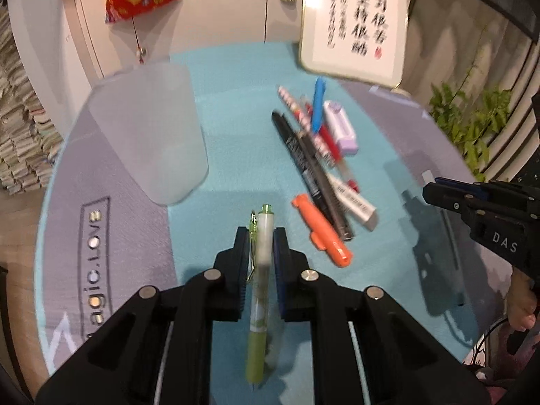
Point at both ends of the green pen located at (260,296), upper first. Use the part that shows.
(267,204) and (254,386)
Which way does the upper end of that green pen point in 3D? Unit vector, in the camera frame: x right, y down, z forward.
(0.06, -0.94, 0.34)
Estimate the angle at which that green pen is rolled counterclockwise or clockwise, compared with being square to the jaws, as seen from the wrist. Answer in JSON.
{"direction": "CW", "degrees": 5}
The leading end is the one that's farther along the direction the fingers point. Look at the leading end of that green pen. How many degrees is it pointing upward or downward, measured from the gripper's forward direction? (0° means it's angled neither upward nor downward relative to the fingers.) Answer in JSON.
{"direction": "up", "degrees": 49}
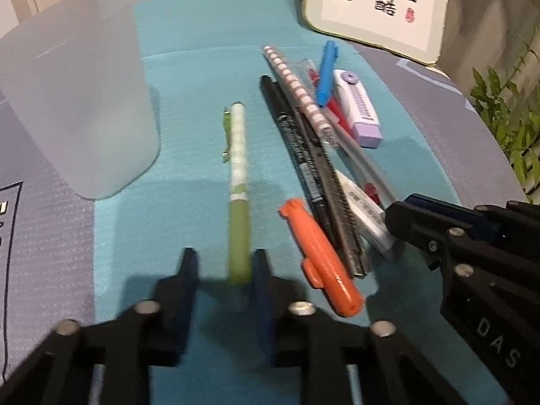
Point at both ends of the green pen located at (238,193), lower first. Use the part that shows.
(241,284) and (234,102)
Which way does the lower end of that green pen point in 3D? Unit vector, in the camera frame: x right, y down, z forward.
(0.09, 0.89, -0.45)
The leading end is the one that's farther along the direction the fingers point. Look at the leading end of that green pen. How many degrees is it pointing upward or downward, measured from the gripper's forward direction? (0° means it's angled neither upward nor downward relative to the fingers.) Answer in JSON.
{"direction": "up", "degrees": 45}
